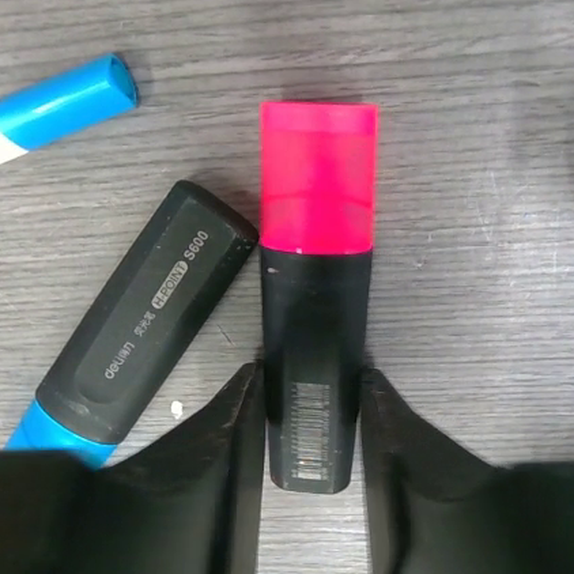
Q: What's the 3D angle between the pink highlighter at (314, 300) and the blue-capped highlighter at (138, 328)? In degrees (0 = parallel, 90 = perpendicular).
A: 36°.
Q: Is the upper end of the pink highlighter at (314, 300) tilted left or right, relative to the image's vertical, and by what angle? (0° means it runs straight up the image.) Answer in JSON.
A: {"direction": "right", "degrees": 2}
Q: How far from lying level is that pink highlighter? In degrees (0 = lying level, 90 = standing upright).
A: 1°.
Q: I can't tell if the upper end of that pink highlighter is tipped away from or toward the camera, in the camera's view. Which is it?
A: Toward.
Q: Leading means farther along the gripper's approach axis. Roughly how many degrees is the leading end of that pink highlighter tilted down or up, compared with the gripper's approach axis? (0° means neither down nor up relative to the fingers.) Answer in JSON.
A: {"direction": "up", "degrees": 63}
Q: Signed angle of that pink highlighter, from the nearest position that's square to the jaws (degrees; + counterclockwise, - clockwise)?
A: -2
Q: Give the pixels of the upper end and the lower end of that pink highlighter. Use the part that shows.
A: (321, 103) and (307, 492)
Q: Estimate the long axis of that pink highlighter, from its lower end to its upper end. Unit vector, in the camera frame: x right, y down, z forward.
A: [0.02, -0.94, -0.34]
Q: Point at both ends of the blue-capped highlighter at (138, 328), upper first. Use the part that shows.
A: (226, 205) and (41, 466)
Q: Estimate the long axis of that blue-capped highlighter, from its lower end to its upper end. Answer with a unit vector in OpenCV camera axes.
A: [0.60, -0.76, -0.24]
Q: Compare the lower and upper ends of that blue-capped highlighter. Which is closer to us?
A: Upper.
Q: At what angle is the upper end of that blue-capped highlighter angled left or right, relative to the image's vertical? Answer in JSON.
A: {"direction": "right", "degrees": 35}
